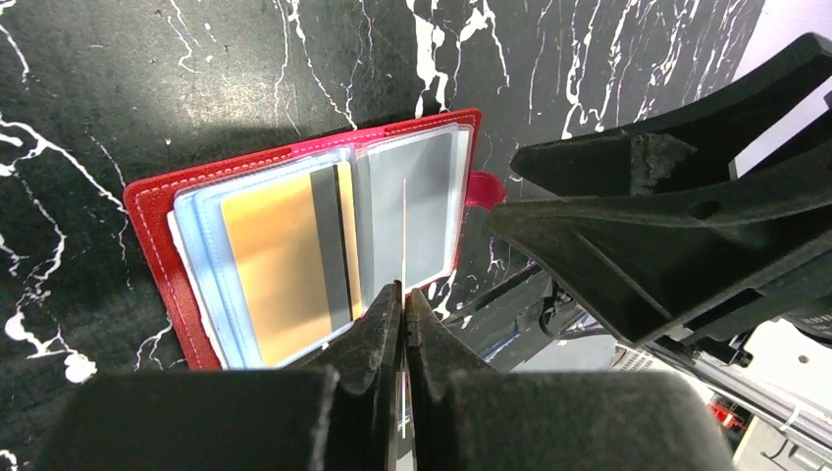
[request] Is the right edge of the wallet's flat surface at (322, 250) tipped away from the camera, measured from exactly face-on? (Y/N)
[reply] Y
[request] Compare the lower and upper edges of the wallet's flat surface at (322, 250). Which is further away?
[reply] the lower edge
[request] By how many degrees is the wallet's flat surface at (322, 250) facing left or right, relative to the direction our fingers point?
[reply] right by 41°
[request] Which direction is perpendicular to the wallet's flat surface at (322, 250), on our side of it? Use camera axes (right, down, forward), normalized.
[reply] x=0.66, y=0.42, z=-0.63
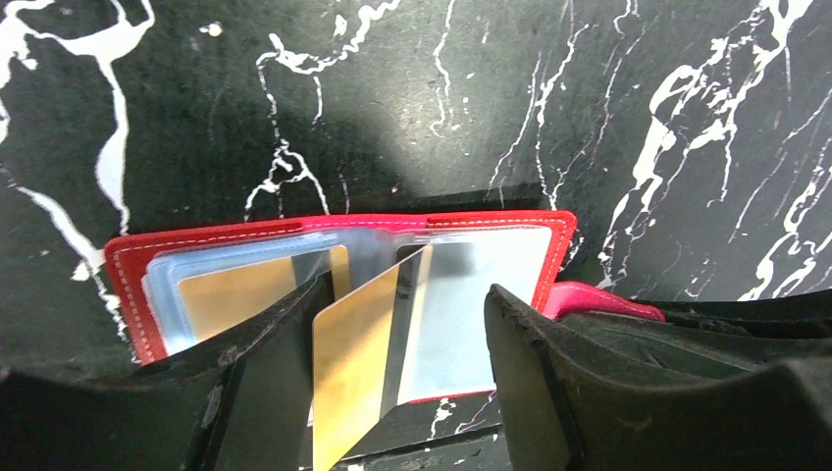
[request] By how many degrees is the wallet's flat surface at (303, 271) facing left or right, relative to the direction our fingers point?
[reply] right by 17°
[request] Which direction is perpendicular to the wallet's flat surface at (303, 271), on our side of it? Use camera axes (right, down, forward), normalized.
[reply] x=0.29, y=0.48, z=-0.83
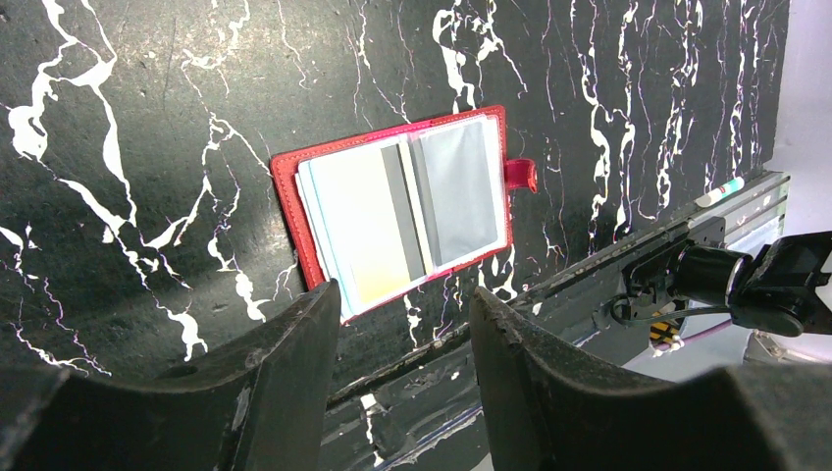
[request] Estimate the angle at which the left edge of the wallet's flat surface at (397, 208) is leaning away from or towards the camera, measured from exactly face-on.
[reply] towards the camera by 30°
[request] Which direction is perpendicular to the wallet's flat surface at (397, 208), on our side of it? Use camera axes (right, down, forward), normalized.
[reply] x=0.54, y=0.19, z=-0.82
